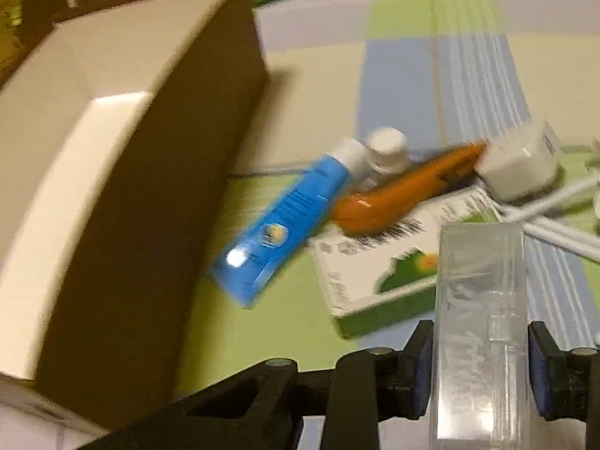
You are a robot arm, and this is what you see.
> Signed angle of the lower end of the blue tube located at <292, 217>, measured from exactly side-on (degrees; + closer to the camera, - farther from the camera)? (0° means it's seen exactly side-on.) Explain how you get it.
Ends: lower <224, 290>; upper <363, 145>
Axis, upper to lower (right, down, forward): [-0.69, 0.71, -0.14]
Result: 8
